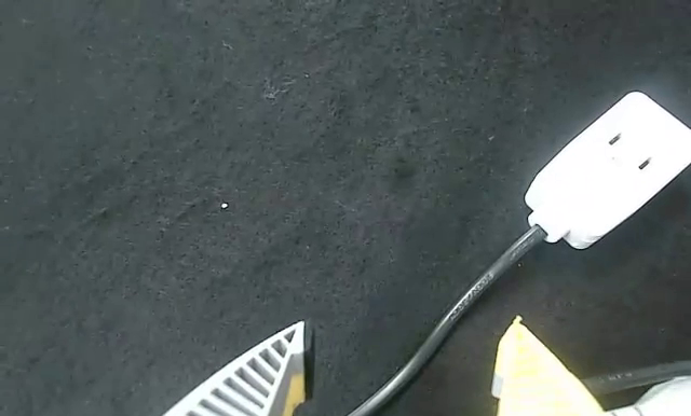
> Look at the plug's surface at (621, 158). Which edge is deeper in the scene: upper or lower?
Upper.
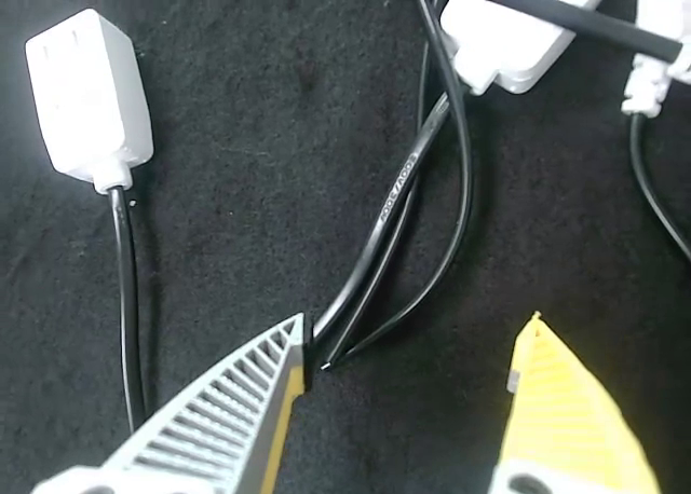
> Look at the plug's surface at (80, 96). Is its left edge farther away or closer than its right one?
Farther away.
